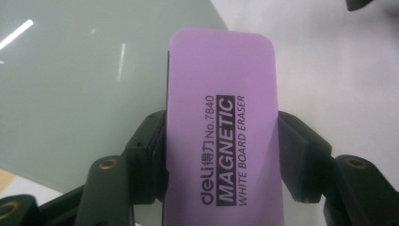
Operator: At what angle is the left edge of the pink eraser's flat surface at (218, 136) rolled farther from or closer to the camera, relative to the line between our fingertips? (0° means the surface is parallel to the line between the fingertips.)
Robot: 8 degrees closer to the camera
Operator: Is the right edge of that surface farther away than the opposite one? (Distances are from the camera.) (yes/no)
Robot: yes
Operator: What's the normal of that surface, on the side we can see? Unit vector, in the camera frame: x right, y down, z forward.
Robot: [0.13, -0.18, -0.98]
